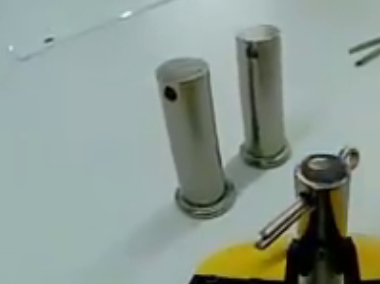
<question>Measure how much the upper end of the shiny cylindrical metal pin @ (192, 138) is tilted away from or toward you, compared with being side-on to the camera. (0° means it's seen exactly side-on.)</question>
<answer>toward me by 38 degrees</answer>
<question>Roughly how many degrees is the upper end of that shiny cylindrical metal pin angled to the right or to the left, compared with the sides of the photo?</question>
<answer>to the left by 12 degrees</answer>
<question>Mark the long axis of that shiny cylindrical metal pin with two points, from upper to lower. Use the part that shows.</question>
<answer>(178, 58) and (210, 217)</answer>
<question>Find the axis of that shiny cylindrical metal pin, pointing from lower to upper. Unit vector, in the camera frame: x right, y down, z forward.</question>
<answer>x=-0.16, y=-0.79, z=-0.59</answer>
